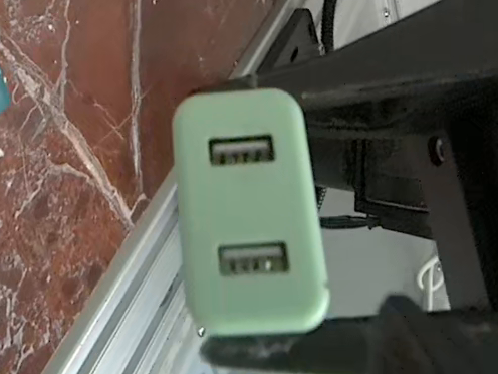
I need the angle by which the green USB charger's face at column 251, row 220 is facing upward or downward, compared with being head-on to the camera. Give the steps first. Normal (right, down, forward): x=0.07, y=-0.12, z=-0.99
Result: up by 5 degrees
